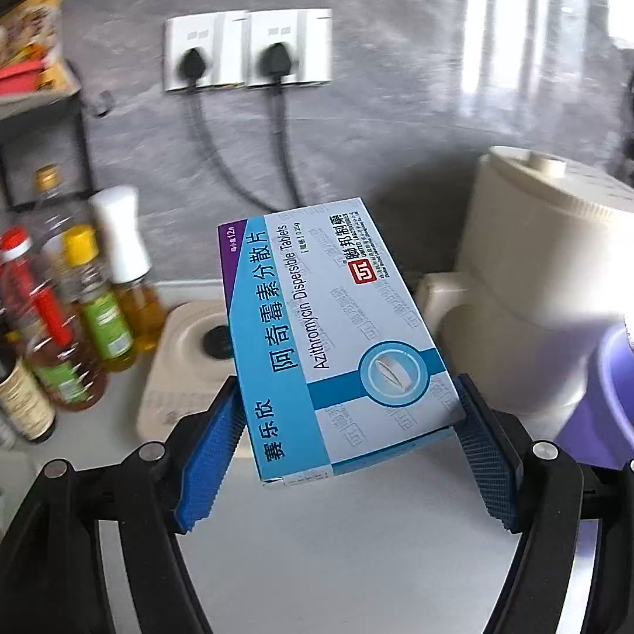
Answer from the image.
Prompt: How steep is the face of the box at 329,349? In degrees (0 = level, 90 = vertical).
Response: 19 deg.

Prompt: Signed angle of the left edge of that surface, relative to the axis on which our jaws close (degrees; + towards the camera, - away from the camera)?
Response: 1

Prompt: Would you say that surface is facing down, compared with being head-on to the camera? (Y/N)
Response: N

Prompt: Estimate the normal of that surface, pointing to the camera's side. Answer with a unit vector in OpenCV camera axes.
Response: [-0.03, -0.52, -0.85]

